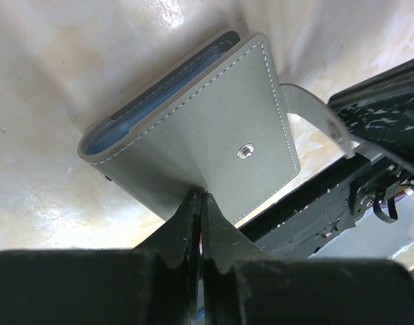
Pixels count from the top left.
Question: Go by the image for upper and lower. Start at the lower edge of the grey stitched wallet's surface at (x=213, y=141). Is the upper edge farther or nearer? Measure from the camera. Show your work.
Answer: Normal (right, down, forward): [0.49, 0.60, -0.63]
Result: Nearer.

